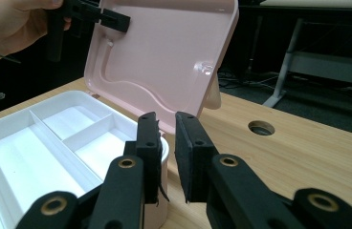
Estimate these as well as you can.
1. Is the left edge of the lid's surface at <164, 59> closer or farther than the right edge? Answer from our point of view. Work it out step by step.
Normal (right, down, forward): x=-0.55, y=-0.02, z=-0.83
Result: Farther.
